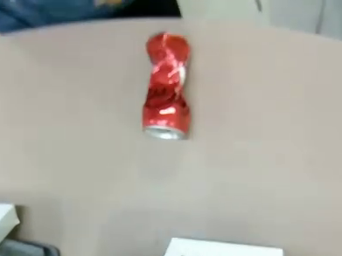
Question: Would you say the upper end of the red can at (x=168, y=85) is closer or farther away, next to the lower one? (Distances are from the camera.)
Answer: farther away

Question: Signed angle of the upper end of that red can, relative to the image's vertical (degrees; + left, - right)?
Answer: -2

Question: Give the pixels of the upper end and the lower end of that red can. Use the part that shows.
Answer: (x=169, y=32) and (x=165, y=138)

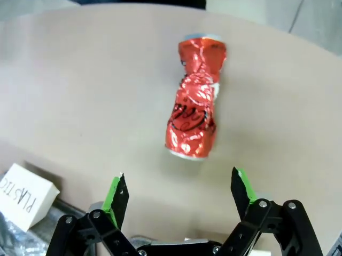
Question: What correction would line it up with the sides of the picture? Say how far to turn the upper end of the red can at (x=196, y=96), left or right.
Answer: turn it left by 9°

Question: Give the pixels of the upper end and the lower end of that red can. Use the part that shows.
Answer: (x=206, y=34) and (x=185, y=158)

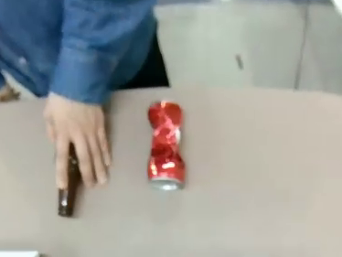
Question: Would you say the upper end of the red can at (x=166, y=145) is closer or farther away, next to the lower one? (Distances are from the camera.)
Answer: farther away

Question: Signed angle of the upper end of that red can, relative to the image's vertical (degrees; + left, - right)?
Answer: 1

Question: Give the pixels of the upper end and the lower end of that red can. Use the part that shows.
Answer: (x=165, y=100) and (x=166, y=189)

